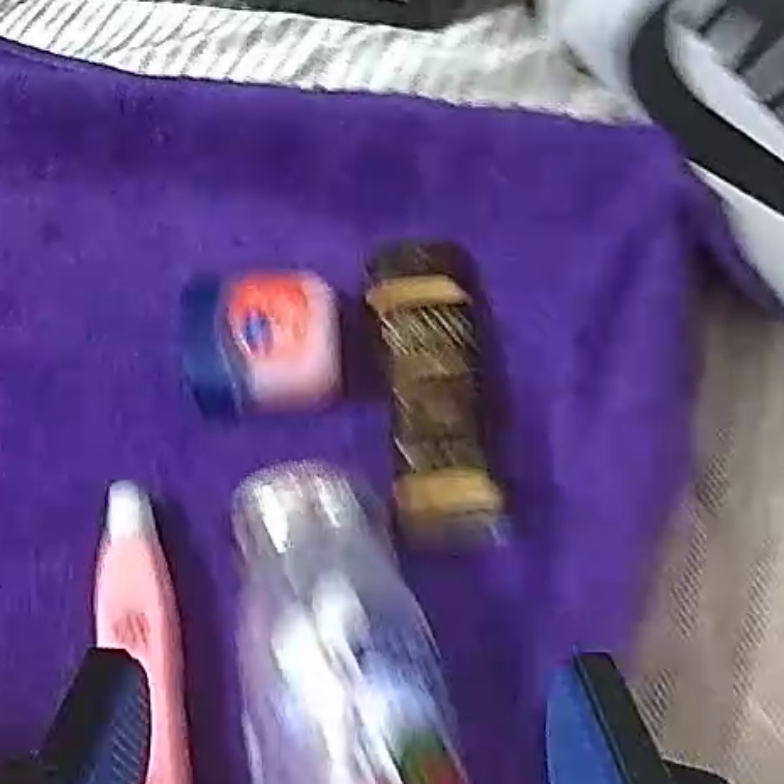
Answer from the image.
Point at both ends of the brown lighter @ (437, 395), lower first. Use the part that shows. (455, 550) and (416, 240)
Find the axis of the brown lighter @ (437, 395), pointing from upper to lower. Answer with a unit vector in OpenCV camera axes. [0.08, 0.81, -0.58]
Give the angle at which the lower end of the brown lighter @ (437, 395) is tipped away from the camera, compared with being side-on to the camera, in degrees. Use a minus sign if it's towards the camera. -36
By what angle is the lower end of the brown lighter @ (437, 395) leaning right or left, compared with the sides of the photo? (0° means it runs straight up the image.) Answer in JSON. {"direction": "right", "degrees": 7}
